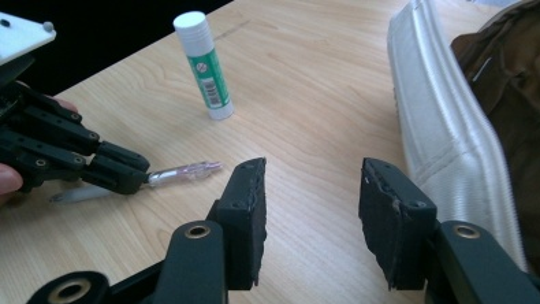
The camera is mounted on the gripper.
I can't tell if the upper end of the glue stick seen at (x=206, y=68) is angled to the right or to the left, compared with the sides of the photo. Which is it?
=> Left
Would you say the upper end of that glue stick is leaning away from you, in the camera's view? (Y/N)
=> N
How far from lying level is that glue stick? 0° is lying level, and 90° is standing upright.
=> 90°
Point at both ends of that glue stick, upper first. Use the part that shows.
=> (x=186, y=12) and (x=224, y=118)
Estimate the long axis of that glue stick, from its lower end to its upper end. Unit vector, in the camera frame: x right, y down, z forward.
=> x=-0.15, y=-0.66, z=-0.74
